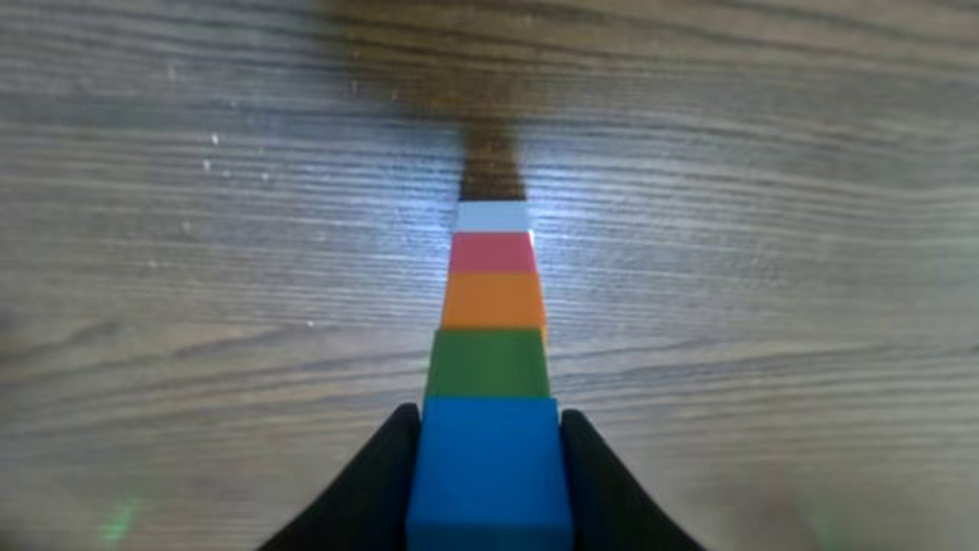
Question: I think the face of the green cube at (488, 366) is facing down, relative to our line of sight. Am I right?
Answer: No.

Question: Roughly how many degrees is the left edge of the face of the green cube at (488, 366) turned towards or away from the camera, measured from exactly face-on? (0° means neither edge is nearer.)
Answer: Away by 1 degree.

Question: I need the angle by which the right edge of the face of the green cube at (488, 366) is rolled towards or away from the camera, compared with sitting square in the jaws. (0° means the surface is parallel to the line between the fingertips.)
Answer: Towards by 1 degree.

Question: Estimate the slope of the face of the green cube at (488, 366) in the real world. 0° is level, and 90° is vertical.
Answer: 88 degrees.

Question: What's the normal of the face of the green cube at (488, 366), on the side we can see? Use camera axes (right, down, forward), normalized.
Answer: (-0.01, -0.85, -0.53)

